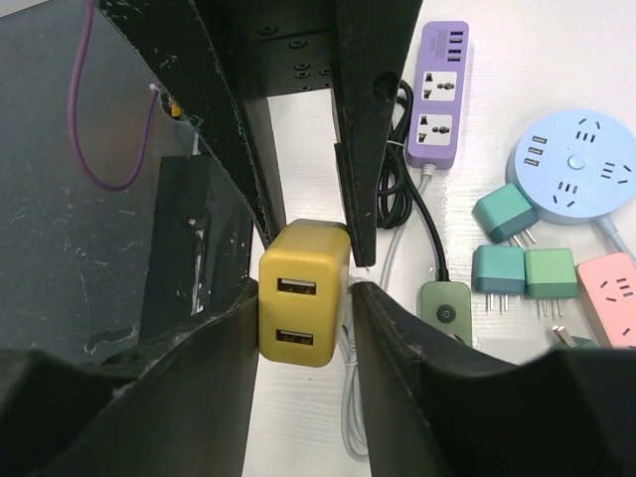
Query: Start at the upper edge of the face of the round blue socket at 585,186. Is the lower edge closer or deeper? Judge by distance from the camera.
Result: Closer
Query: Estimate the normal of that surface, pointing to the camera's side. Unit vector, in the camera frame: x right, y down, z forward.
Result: x=-0.23, y=-0.18, z=-0.95
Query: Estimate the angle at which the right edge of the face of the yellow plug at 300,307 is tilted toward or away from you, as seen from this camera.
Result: 13 degrees toward me
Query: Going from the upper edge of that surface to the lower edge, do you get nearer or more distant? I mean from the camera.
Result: More distant
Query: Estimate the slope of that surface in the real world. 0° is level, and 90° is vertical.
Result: 27 degrees
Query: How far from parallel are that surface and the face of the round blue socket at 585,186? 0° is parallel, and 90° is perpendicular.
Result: 27 degrees
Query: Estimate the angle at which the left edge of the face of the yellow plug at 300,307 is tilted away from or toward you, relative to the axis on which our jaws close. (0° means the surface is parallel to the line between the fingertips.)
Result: 9 degrees away from me
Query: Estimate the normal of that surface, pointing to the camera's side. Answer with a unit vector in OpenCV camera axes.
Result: x=-0.16, y=0.27, z=-0.95
